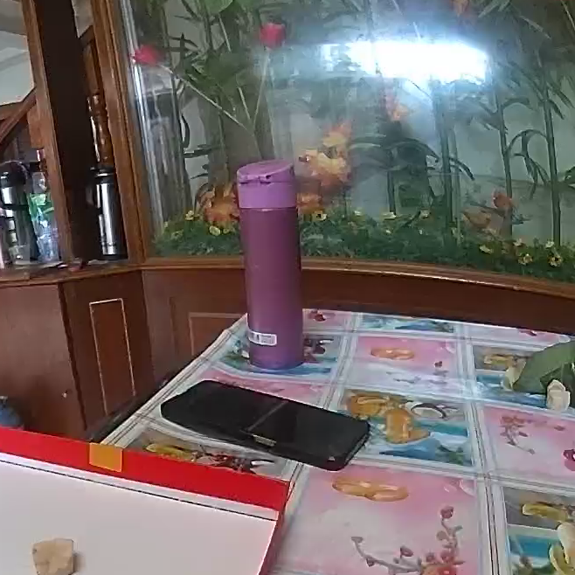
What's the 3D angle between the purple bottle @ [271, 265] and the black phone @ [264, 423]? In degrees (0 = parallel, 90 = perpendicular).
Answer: 87 deg
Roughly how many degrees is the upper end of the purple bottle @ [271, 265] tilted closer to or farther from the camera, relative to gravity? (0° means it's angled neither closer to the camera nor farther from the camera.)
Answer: 0 deg
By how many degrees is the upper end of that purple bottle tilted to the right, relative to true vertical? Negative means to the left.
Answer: -2
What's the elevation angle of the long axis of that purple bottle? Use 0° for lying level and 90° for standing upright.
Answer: 88 deg
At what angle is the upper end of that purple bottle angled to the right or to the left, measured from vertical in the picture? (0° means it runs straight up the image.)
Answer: 3 deg to the left
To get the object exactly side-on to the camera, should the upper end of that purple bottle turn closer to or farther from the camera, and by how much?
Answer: turn it 9 deg farther from the camera
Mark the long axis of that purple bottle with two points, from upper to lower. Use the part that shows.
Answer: [263, 161] and [275, 370]
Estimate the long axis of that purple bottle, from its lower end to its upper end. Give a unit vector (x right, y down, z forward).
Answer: x=-0.02, y=-0.98, z=-0.20
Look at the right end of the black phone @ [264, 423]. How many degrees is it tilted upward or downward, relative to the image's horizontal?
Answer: 16 deg downward
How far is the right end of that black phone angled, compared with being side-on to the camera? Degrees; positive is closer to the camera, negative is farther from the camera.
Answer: 25
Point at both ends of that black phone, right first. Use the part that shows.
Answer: [364, 453] and [163, 394]
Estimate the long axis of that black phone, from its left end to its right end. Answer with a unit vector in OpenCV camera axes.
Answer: x=0.91, y=0.11, z=-0.41
